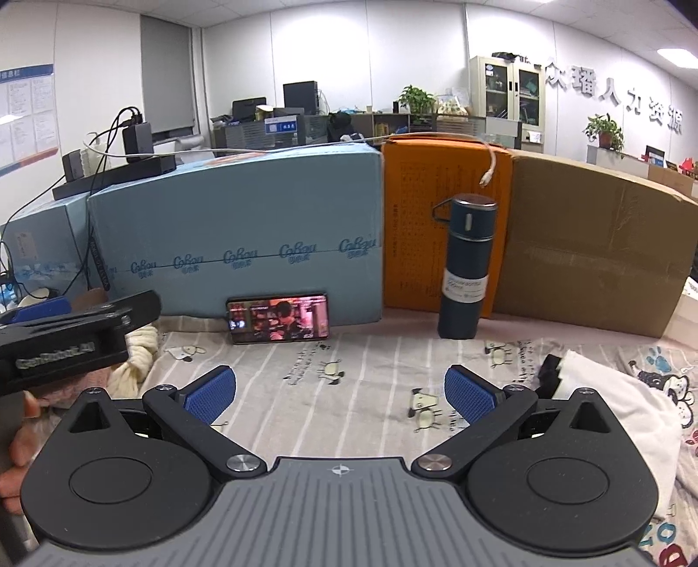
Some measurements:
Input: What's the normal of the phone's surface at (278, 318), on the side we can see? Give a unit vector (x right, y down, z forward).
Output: (0.08, 0.15, -0.98)
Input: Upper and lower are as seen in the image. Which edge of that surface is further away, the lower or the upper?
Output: Lower
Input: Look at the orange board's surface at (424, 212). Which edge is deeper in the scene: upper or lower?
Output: Lower
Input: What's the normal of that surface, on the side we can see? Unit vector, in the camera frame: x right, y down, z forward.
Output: (-0.27, 0.46, -0.84)
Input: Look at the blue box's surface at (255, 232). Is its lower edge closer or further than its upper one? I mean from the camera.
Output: Further
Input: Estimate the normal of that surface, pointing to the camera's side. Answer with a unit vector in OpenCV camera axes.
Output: (0.07, 0.49, -0.87)
